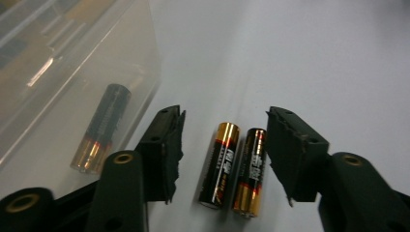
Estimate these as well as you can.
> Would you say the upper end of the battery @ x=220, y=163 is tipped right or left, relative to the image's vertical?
right
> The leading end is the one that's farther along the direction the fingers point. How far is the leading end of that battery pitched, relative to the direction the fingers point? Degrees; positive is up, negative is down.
44
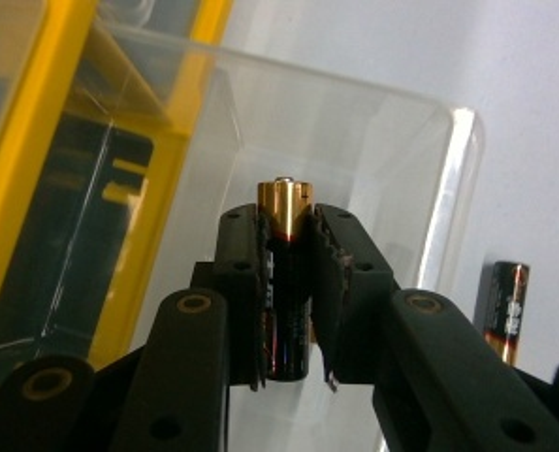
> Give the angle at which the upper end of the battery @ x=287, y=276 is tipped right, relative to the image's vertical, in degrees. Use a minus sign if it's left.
1
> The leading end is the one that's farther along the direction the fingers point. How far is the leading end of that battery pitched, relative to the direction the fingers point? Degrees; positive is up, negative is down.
61
